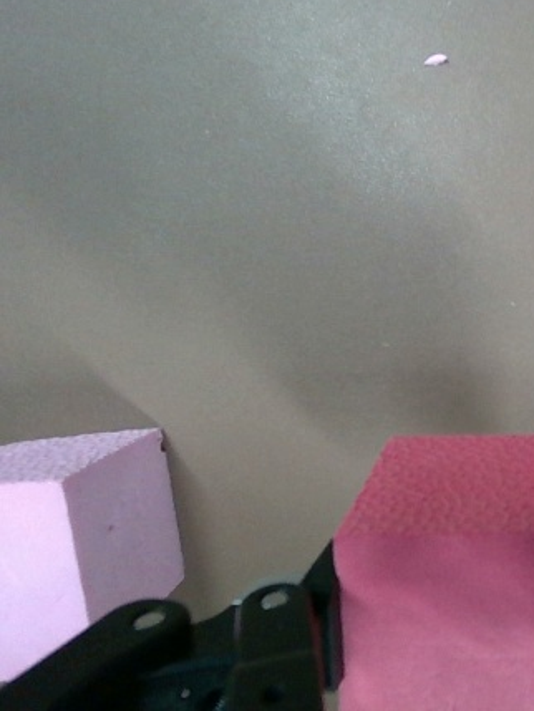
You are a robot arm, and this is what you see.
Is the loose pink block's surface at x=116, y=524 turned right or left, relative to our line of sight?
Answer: Right
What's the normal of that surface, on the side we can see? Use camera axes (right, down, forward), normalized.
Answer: [0.93, -0.12, -0.35]
